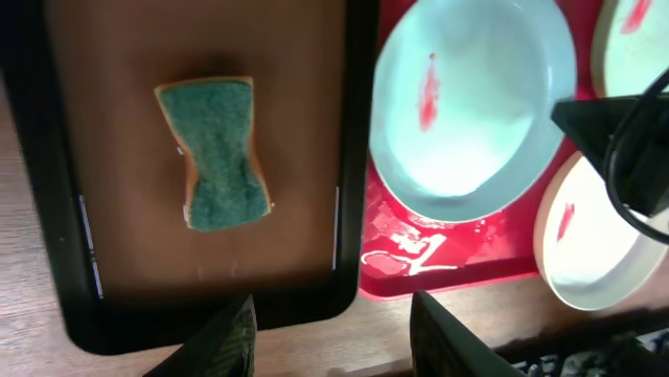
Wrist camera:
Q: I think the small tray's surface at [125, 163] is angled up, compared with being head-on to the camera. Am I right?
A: no
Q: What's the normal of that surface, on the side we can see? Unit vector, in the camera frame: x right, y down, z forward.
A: x=0.29, y=0.31, z=-0.90
